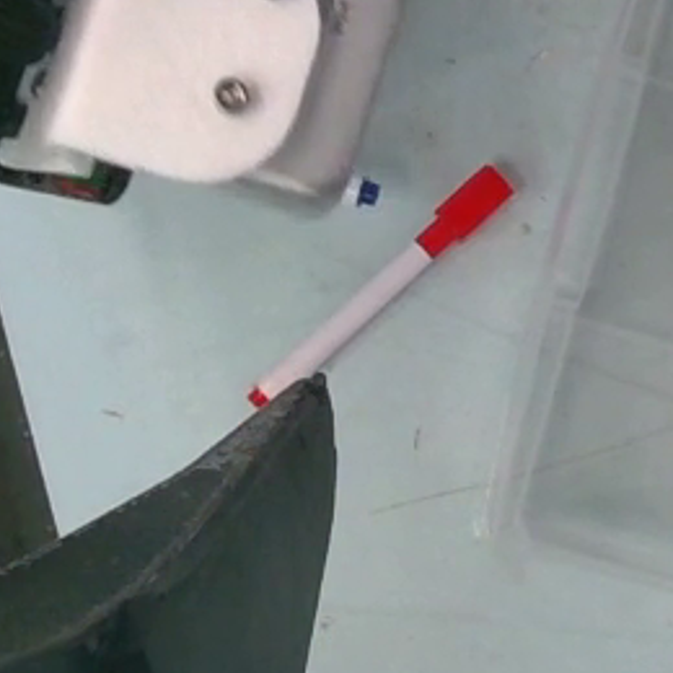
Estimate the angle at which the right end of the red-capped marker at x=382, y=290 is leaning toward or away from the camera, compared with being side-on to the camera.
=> 2 deg toward the camera
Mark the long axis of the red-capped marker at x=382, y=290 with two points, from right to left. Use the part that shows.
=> x=505, y=177 and x=256, y=406
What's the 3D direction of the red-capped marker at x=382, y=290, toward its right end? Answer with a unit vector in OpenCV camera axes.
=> (0.73, -0.68, -0.08)
